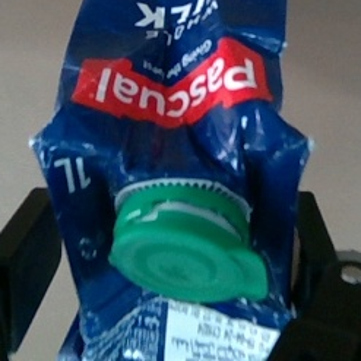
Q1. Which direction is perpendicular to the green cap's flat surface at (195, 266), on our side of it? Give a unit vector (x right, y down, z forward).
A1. [-0.16, 0.81, -0.57]

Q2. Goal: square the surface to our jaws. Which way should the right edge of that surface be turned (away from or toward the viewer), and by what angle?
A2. turn it away from the viewer by 8°

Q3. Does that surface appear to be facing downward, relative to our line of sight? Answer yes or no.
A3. yes

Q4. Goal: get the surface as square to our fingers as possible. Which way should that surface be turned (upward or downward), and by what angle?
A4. turn it upward by 31°

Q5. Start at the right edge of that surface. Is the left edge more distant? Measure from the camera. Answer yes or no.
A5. yes

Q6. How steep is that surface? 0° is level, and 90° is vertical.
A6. 6°

